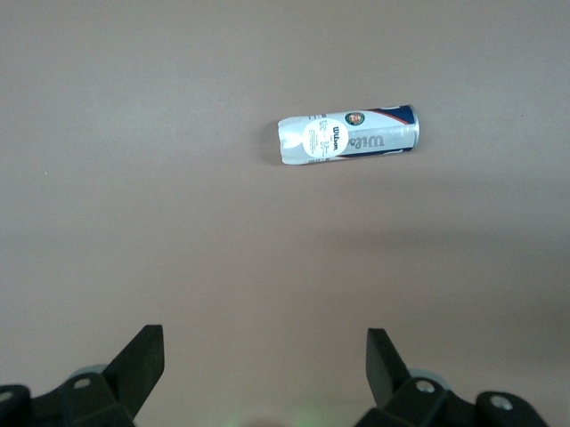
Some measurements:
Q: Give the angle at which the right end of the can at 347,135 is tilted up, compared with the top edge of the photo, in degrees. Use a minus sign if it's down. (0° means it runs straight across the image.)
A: 9
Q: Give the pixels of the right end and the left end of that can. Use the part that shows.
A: 419,124 and 279,145
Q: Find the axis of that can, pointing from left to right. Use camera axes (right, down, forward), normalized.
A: (0.99, -0.15, -0.04)
